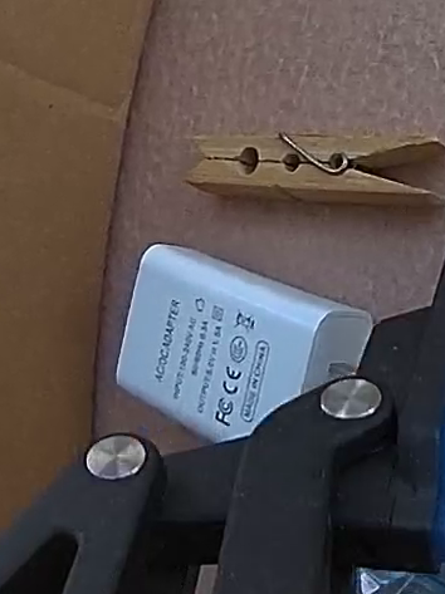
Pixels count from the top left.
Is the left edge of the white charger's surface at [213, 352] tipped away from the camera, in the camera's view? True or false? true
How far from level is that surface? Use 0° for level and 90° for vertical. 1 degree
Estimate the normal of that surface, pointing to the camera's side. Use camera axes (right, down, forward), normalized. x=-0.60, y=-0.05, z=-0.80
